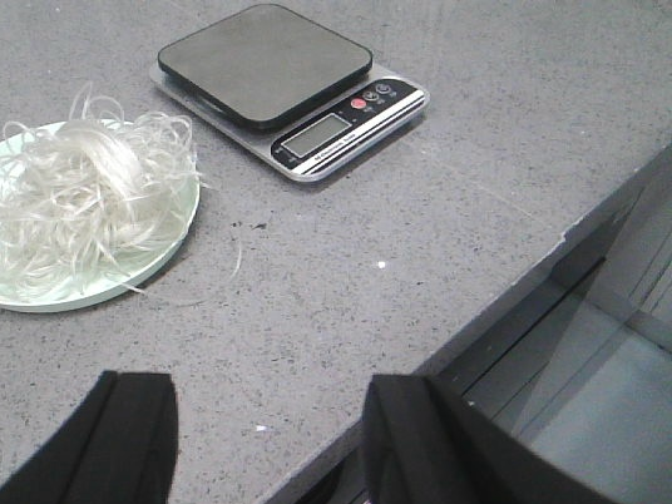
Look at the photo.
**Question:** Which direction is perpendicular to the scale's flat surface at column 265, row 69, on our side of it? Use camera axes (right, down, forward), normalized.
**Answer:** [0.05, -0.67, -0.74]

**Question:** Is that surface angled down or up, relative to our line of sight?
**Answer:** up

